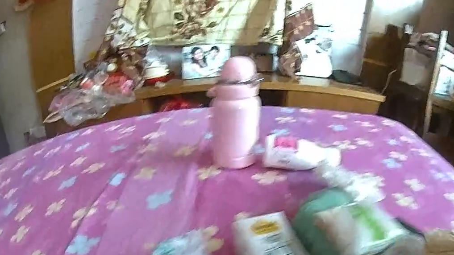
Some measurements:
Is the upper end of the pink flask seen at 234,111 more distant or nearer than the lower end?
nearer

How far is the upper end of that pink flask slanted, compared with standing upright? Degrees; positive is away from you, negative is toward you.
5

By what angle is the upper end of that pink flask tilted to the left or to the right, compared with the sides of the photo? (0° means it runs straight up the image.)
2 deg to the right

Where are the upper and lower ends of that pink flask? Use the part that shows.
237,56 and 233,168

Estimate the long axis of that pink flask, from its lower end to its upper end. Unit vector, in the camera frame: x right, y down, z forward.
[0.00, -0.97, -0.25]

